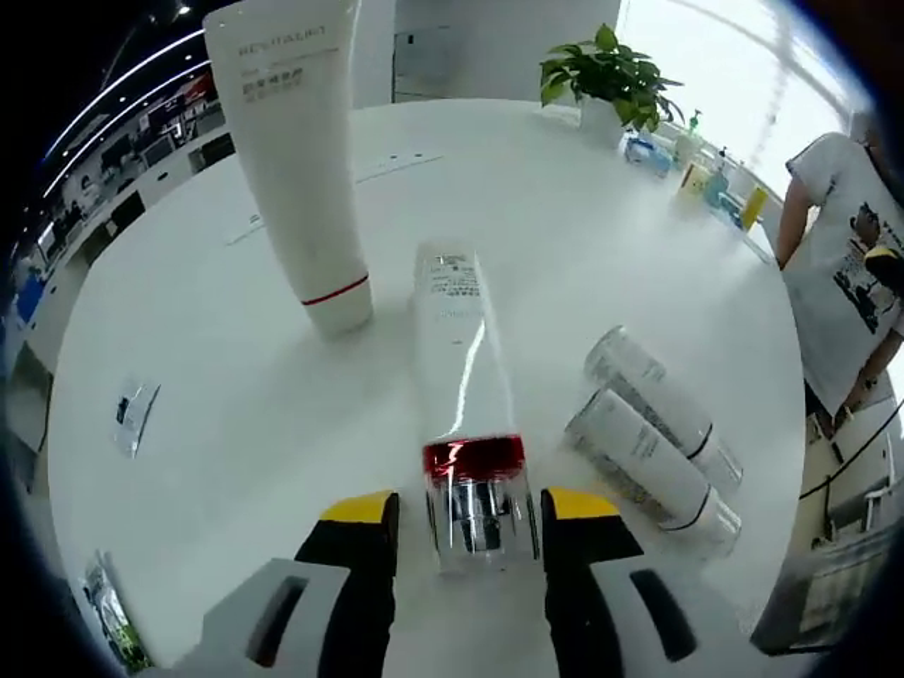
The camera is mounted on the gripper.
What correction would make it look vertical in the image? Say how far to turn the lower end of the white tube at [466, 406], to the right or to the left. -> Turn it 7 degrees left.
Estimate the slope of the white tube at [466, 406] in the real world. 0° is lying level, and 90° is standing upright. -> 4 degrees.
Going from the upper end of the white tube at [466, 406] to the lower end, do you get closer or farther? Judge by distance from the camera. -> Closer.
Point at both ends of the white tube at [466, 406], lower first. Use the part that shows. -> [486, 569] and [447, 242]
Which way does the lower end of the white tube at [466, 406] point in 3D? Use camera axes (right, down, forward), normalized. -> x=0.09, y=0.84, z=-0.53
